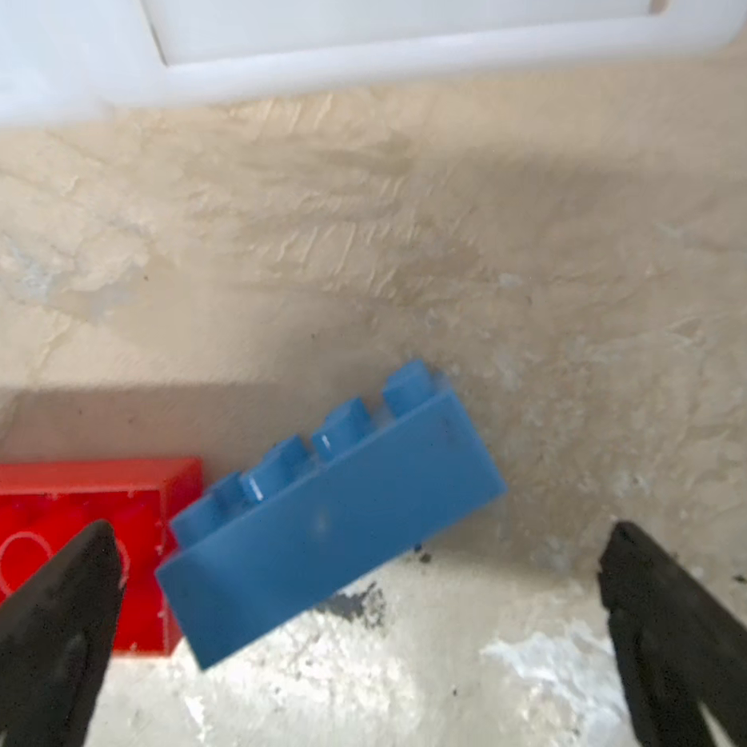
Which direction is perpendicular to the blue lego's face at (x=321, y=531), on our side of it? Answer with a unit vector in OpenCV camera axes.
x=-0.03, y=0.19, z=-0.98
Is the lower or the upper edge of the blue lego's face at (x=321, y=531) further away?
Lower
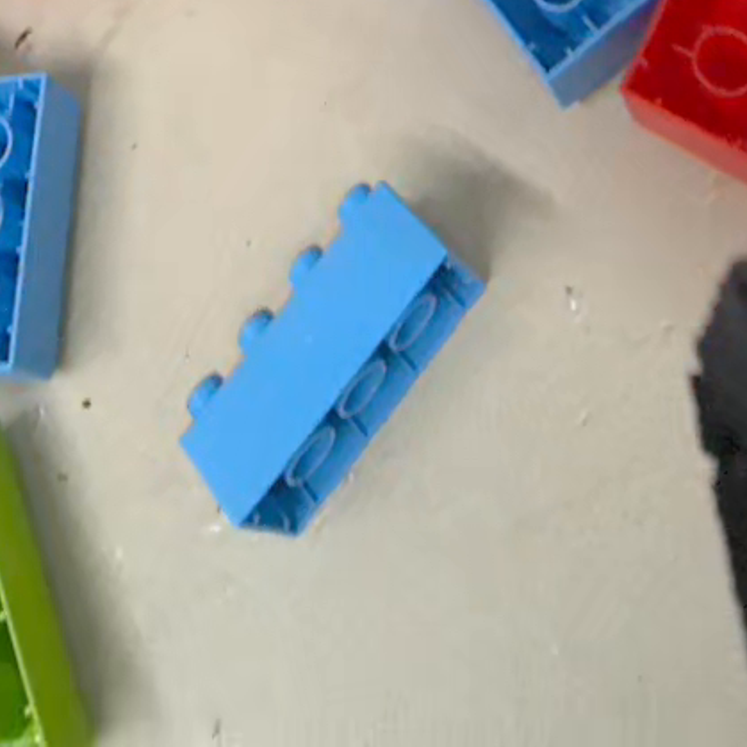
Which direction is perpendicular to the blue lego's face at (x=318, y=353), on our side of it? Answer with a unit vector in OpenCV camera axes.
x=-0.32, y=-0.13, z=-0.94
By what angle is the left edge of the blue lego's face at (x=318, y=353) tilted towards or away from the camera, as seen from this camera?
21 deg away
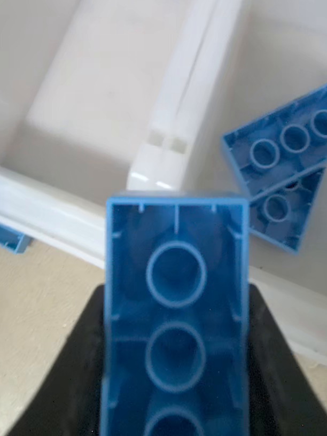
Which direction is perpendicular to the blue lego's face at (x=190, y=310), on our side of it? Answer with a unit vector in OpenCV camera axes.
x=0.02, y=0.09, z=-1.00
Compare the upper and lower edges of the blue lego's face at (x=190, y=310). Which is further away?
Lower
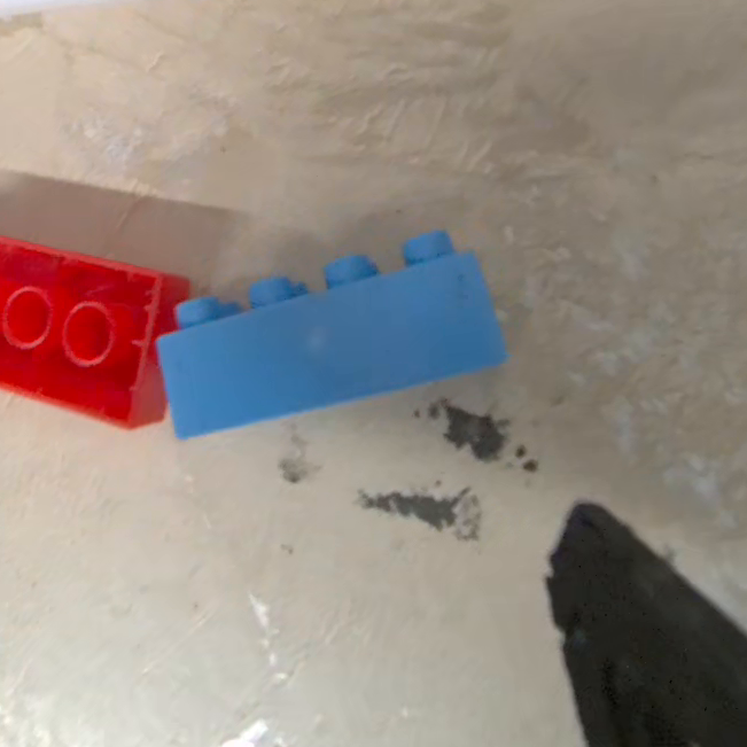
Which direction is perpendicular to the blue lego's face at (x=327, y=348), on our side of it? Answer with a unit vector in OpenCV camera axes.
x=-0.11, y=0.03, z=-0.99
